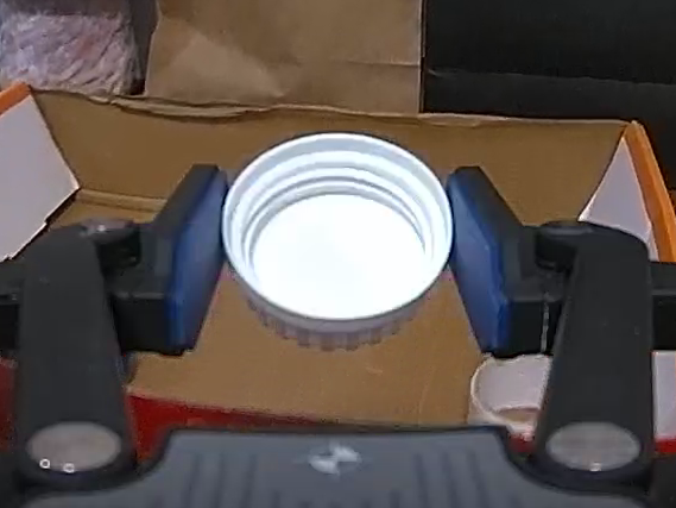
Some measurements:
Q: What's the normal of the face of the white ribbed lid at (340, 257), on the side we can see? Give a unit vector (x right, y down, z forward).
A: [0.04, -0.56, -0.83]
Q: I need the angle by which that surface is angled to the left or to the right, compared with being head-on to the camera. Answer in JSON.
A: {"direction": "right", "degrees": 3}
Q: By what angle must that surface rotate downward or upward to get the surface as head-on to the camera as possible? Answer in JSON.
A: {"turn": "down", "degrees": 34}
